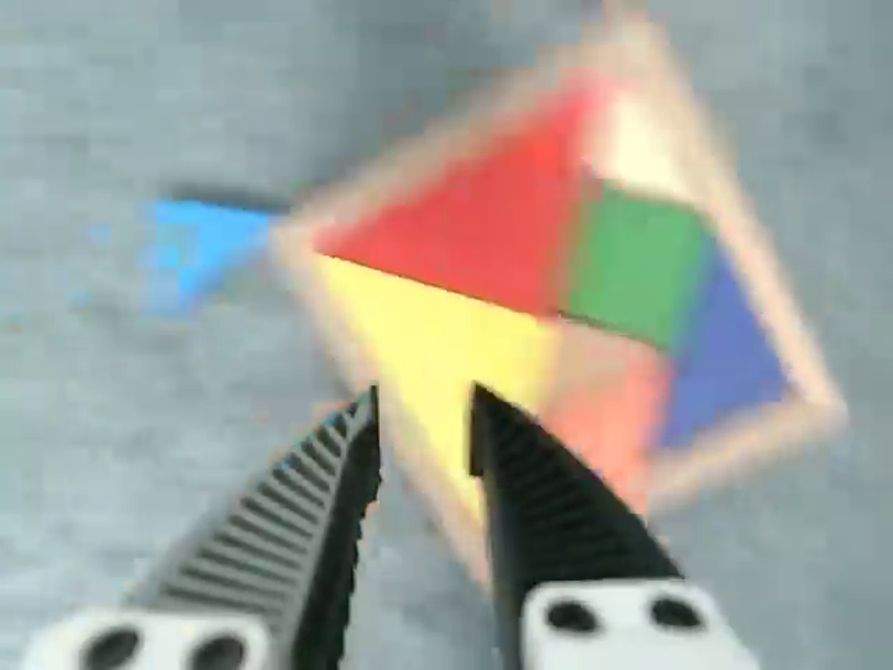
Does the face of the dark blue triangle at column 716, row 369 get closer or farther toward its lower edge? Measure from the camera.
farther
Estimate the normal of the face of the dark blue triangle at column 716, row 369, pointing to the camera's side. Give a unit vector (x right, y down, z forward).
[0.04, 0.26, -0.97]
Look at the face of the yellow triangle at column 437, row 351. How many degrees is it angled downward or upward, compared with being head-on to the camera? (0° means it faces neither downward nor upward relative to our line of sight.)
13 deg downward
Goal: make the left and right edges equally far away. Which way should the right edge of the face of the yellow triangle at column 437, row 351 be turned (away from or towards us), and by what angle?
turn it 1 deg away from us
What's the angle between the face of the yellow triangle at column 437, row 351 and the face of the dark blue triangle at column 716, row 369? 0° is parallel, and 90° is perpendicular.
4 deg
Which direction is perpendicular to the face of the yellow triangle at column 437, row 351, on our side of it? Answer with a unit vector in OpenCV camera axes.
[-0.01, 0.20, -0.98]
